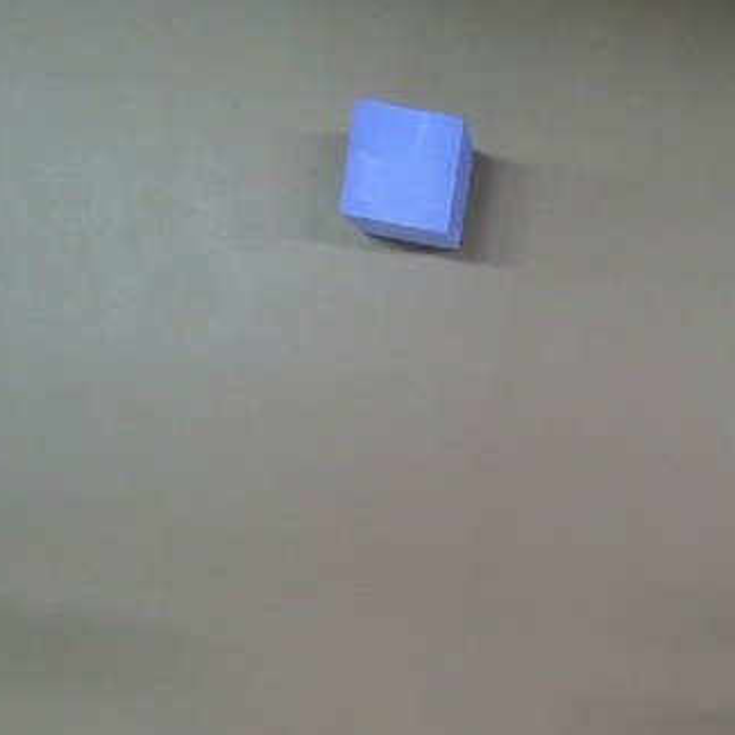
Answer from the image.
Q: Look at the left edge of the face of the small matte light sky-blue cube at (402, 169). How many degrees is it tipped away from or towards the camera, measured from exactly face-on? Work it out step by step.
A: Normal (right, down, forward): x=-0.11, y=0.08, z=-0.99
Result: 4° away
